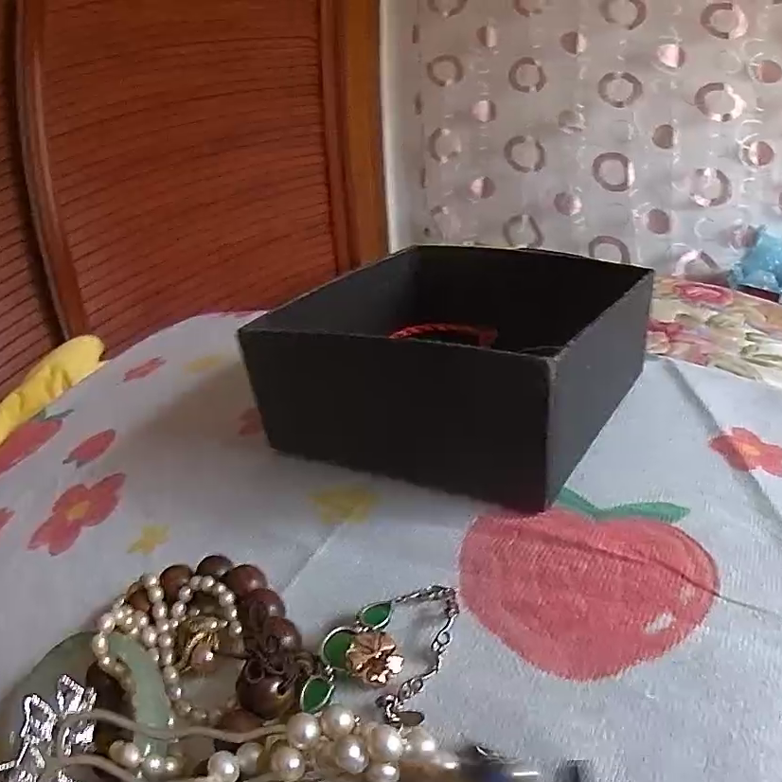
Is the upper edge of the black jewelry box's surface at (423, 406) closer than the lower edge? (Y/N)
Y
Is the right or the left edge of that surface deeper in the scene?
Left.
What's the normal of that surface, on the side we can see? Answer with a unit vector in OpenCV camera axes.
[-0.55, 0.44, -0.71]
